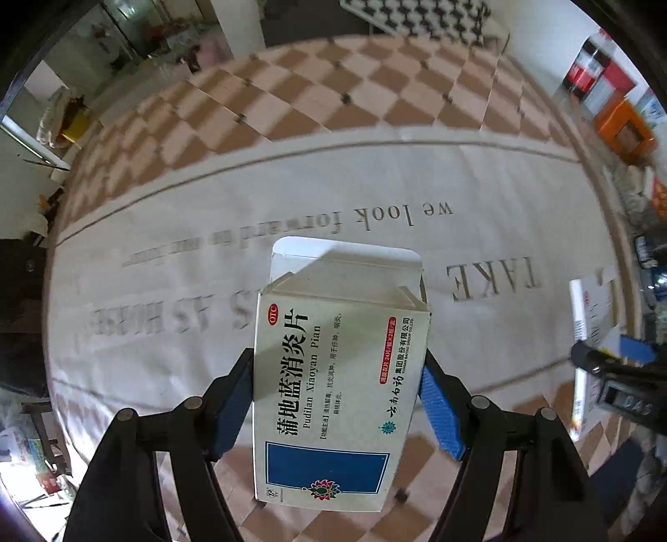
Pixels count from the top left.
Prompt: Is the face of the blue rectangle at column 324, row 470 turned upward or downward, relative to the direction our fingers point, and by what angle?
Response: upward by 15°

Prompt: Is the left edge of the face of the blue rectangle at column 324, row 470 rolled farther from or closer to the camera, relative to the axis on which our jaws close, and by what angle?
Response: 0°

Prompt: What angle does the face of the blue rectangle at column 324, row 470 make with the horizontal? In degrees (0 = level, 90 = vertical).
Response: 14°

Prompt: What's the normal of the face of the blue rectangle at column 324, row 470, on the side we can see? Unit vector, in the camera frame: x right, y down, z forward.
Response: x=0.00, y=-0.04, z=-1.00

